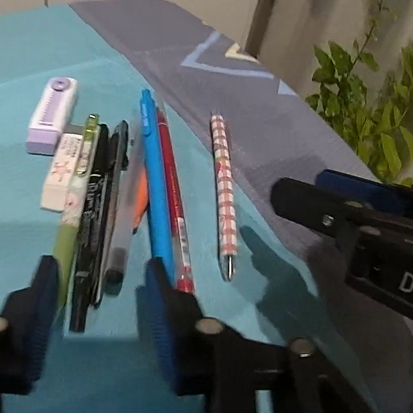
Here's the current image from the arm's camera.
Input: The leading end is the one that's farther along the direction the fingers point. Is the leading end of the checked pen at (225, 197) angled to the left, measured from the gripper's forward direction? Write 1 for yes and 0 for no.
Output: 0
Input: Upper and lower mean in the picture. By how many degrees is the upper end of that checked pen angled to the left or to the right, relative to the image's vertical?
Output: 4° left
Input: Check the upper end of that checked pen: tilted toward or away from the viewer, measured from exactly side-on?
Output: away
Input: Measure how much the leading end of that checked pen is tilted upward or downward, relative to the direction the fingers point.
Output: 37° up
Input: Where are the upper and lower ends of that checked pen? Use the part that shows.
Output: (215, 113) and (228, 281)
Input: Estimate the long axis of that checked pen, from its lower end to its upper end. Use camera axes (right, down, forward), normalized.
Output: x=-0.03, y=-0.82, z=0.57
